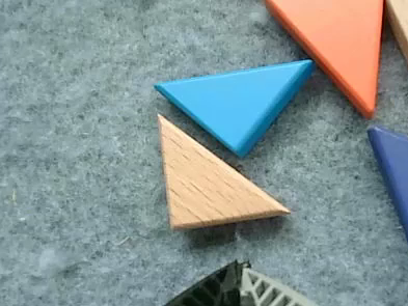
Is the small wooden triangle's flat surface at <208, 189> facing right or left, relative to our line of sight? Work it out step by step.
Normal (right, down, forward): x=-0.27, y=-0.20, z=-0.94
Result: left
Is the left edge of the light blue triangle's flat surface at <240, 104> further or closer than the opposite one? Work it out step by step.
Normal (right, down, forward): x=-0.29, y=-0.20, z=-0.93
Result: further
